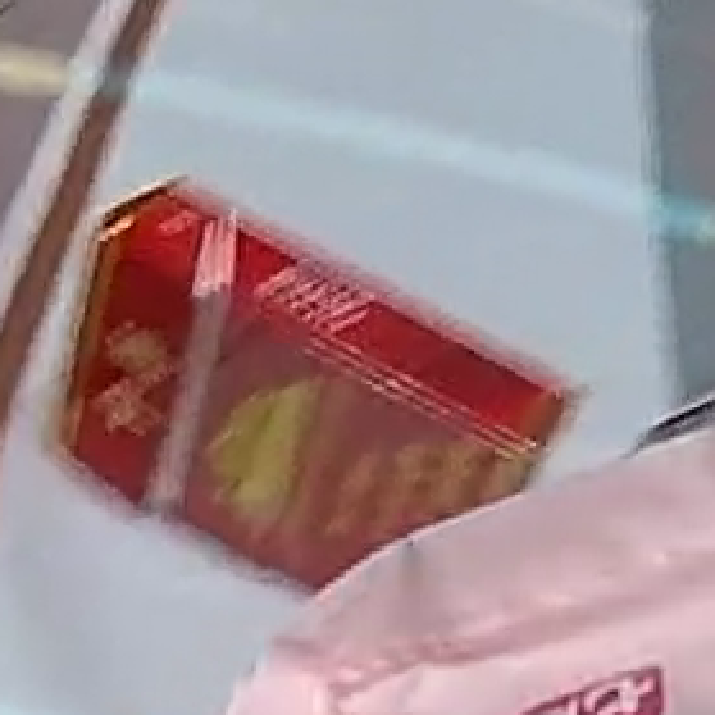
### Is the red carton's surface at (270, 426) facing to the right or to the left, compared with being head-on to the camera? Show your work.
Normal (right, down, forward): (-0.42, 0.46, -0.78)
Result: Left

